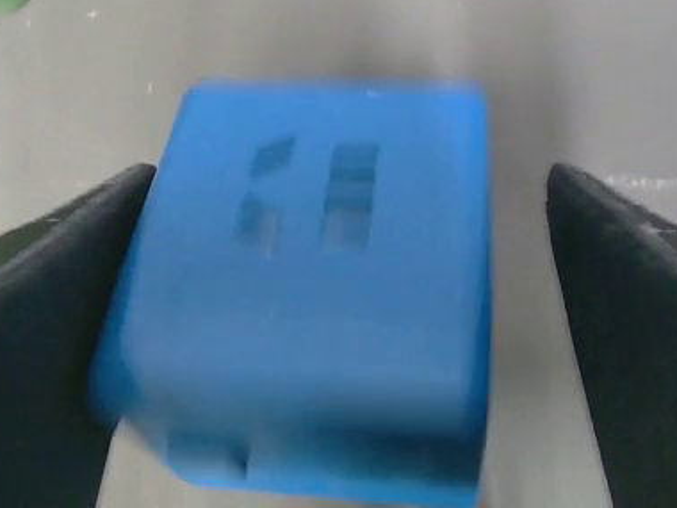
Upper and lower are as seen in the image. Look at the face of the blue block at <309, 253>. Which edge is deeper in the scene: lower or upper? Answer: Upper.
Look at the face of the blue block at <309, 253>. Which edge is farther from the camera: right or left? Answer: Left.
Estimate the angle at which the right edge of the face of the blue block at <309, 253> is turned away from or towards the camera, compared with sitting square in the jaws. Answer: 4 degrees towards.
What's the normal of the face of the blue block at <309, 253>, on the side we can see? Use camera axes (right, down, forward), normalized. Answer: [-0.10, -0.43, -0.90]
